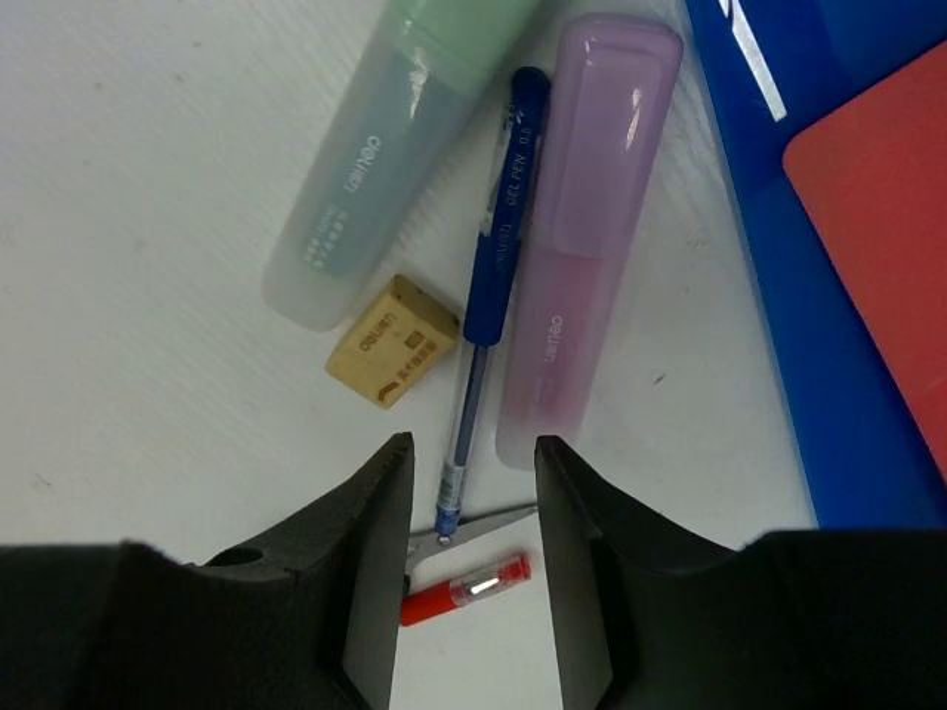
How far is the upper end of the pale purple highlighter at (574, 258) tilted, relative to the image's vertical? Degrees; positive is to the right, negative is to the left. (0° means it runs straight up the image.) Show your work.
Ends: upper (625, 16); lower (528, 470)
Result: 12
